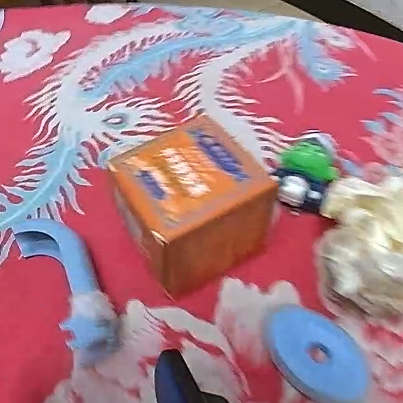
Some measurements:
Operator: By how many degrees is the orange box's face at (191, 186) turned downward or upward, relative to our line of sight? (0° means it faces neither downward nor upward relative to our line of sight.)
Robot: Up by 39 degrees.
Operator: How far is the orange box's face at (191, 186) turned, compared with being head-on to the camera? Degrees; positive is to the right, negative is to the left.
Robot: 0
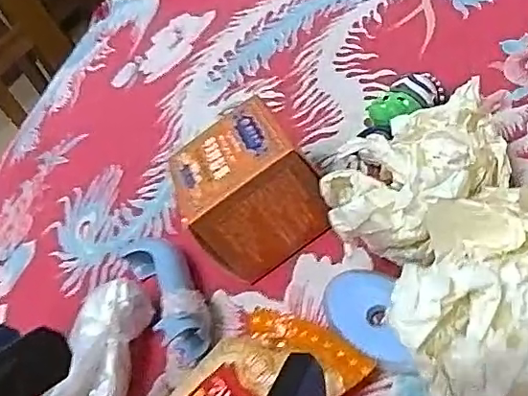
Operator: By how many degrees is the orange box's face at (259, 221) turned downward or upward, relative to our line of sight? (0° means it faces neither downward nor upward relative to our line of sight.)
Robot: Down by 39 degrees.
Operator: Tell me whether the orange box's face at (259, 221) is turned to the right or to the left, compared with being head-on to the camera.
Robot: Right.
